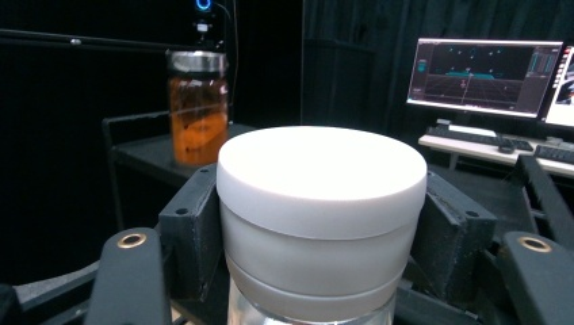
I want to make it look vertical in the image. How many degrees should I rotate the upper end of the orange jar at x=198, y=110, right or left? turn it right by 4°
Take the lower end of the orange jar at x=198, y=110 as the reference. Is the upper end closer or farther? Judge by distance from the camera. closer
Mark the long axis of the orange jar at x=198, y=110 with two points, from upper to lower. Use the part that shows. x=193, y=50 and x=202, y=166
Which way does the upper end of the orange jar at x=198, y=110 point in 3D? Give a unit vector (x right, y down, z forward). (0.03, -0.94, -0.33)
